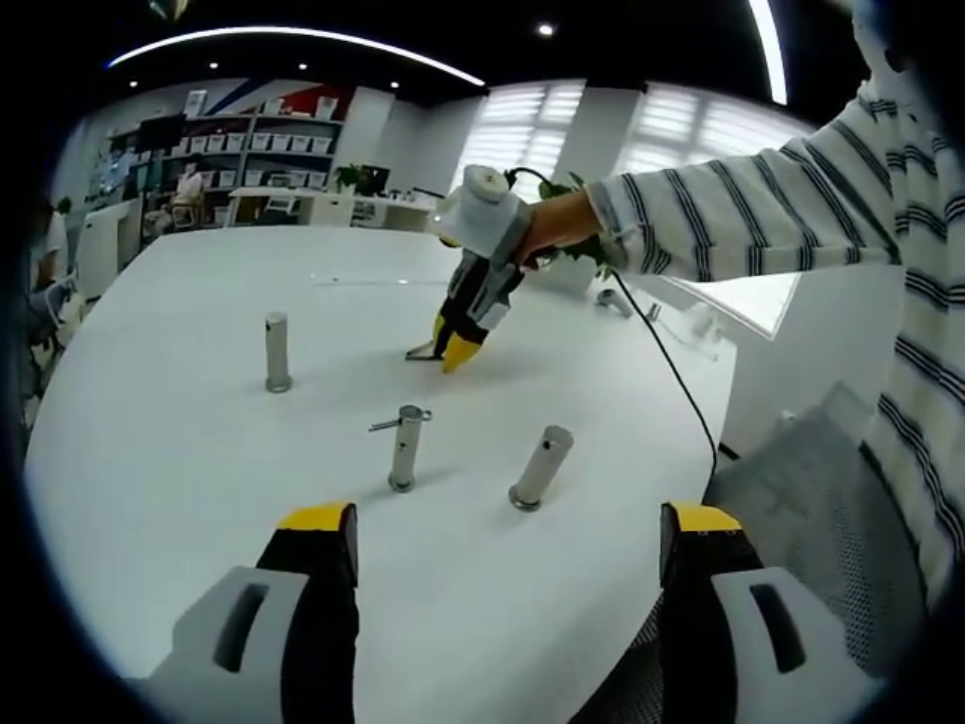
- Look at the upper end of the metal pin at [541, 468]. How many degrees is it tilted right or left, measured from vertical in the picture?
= 29 deg right
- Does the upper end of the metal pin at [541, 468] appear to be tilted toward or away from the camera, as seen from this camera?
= Toward the camera
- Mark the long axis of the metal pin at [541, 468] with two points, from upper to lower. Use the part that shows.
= [563, 428] and [518, 508]
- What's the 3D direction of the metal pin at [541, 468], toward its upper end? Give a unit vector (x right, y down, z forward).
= x=0.26, y=-0.85, z=-0.46
